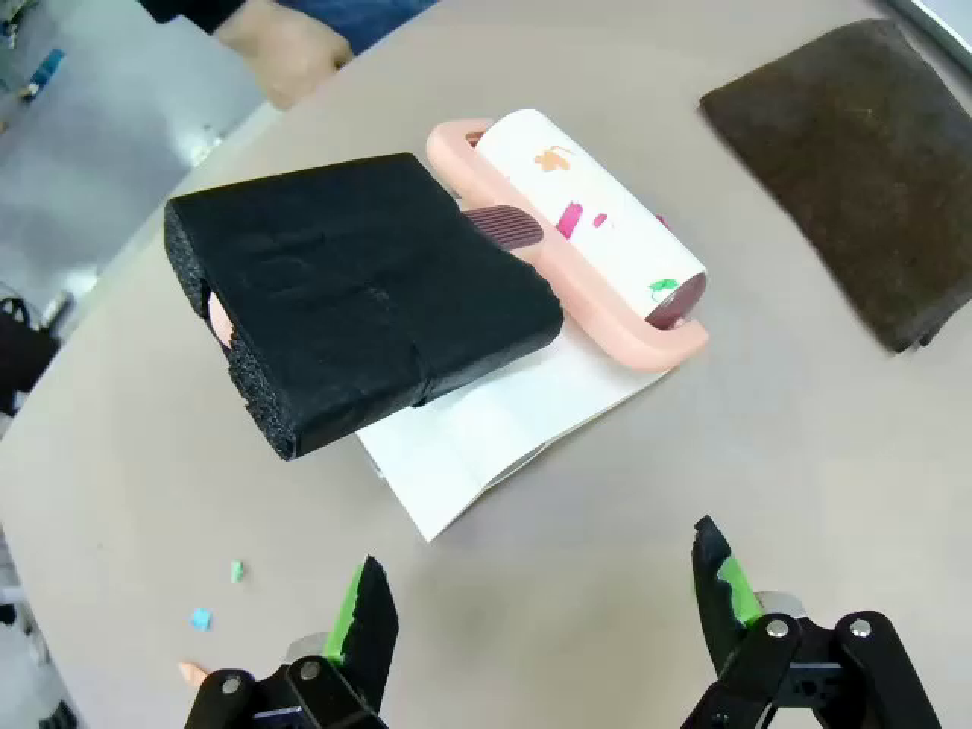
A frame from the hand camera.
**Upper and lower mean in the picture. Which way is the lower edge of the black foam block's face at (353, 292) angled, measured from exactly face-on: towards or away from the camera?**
Towards.

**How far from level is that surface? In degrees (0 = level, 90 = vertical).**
40°.

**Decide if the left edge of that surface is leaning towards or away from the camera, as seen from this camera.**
Towards.

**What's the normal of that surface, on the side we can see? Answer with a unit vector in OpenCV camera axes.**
(0.35, -0.56, -0.75)

